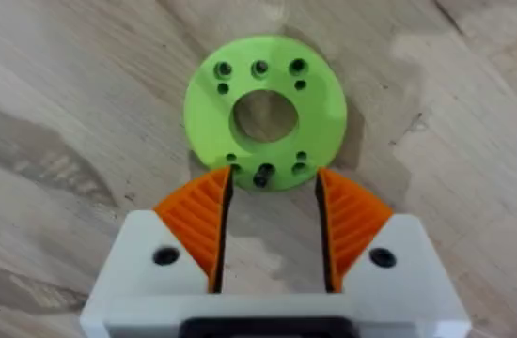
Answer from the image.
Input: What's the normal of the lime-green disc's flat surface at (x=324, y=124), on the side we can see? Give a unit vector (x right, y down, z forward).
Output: x=-0.07, y=0.46, z=-0.89
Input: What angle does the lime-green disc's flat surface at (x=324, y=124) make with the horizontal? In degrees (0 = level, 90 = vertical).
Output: 1 degree
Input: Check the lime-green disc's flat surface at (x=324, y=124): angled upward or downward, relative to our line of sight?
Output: down
